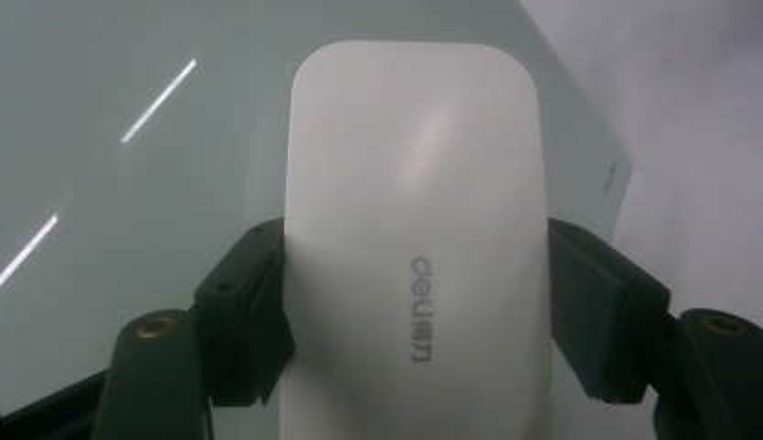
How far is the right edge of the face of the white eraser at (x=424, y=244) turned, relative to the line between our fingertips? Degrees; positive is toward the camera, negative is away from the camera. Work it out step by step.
Normal (right, down, forward): [0.02, -0.19, -0.98]
Line between the fingertips: [1.00, 0.00, 0.02]
Result: 0

